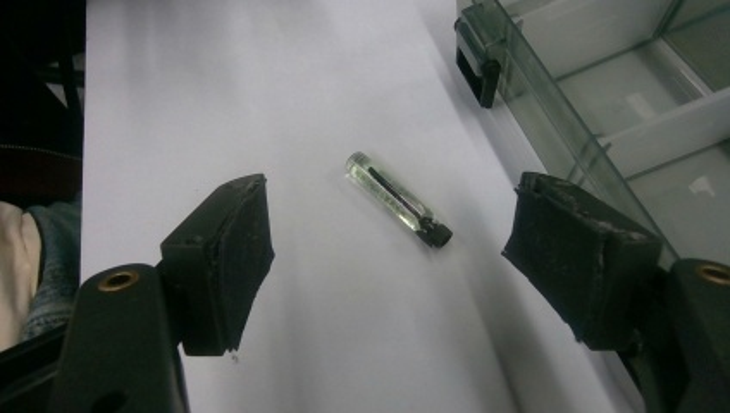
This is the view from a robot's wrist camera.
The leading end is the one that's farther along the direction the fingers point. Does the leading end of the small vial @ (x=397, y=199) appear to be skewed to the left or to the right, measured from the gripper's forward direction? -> To the left.
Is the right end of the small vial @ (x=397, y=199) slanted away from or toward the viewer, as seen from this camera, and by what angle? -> 23 degrees toward the viewer.
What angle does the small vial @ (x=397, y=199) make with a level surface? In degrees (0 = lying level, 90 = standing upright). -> 0 degrees.
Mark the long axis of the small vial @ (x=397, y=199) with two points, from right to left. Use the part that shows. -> (x=446, y=242) and (x=349, y=158)
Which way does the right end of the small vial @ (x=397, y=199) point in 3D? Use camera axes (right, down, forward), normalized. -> [0.66, 0.62, -0.43]
